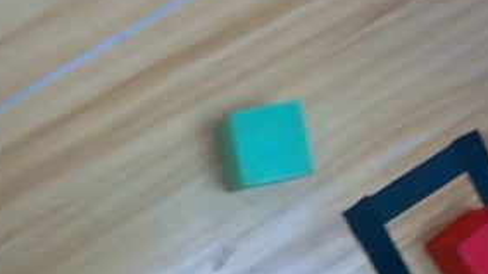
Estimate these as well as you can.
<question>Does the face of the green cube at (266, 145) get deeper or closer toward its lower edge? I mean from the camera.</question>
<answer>closer</answer>
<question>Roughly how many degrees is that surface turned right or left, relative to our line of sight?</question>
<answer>14 degrees right</answer>
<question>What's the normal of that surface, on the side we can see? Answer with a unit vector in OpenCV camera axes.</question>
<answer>x=0.20, y=-0.15, z=-0.97</answer>
